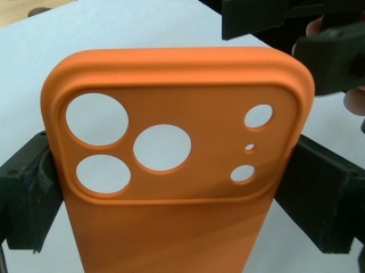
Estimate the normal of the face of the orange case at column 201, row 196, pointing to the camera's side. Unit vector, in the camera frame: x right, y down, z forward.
(0.14, 0.59, -0.80)
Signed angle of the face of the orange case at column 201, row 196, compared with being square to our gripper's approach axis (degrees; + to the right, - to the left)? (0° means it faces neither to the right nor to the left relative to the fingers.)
0
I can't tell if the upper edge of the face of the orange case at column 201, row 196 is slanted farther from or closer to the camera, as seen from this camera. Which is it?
Closer to the camera.
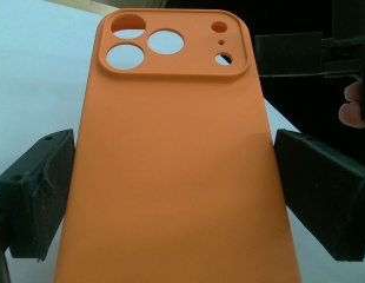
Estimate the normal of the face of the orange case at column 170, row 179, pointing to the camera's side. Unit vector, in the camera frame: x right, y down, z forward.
(0.14, -0.38, -0.91)
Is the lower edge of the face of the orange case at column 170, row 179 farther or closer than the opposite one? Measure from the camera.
Closer.
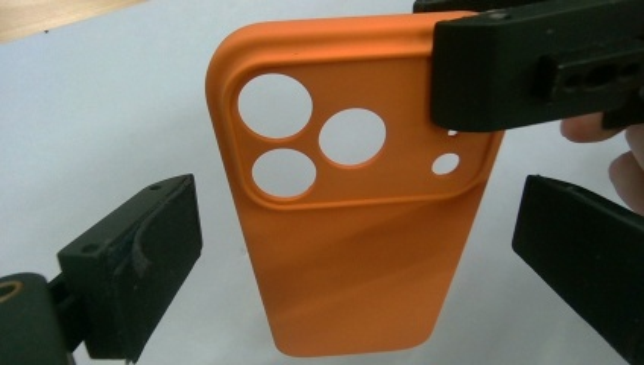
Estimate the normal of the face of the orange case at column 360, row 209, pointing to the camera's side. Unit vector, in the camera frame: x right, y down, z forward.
(0.08, 0.64, -0.76)
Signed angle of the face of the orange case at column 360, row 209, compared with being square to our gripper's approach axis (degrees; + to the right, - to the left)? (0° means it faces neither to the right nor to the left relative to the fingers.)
5
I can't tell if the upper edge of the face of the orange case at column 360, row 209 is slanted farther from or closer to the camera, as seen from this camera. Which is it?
Closer to the camera.
